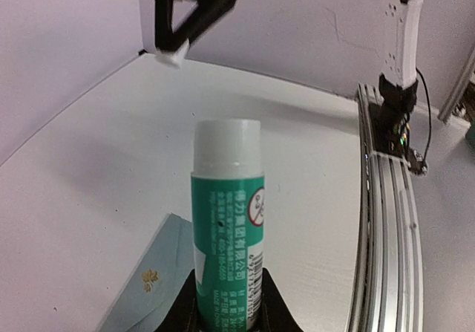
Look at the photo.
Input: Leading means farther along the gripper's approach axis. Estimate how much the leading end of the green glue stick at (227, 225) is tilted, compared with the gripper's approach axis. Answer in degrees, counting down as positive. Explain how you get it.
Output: Ends: upper (227, 119); lower (228, 331)
Axis, lower to upper (right, down, forward): x=0.00, y=-1.00, z=-0.07
Fingers: x=-0.02, y=-0.49, z=0.87
Result: -65
